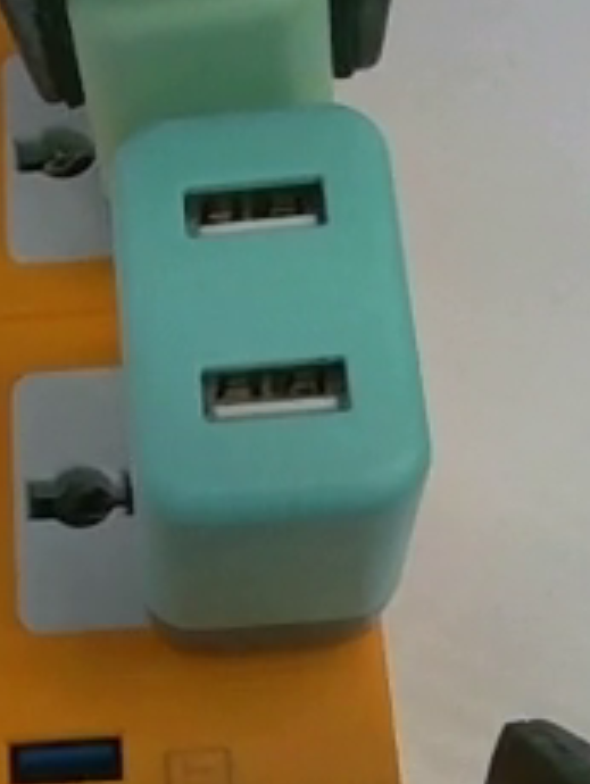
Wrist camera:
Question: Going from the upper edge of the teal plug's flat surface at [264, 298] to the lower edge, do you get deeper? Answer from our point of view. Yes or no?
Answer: no

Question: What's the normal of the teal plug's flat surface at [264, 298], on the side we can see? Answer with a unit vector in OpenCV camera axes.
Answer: [0.01, -0.42, -0.91]

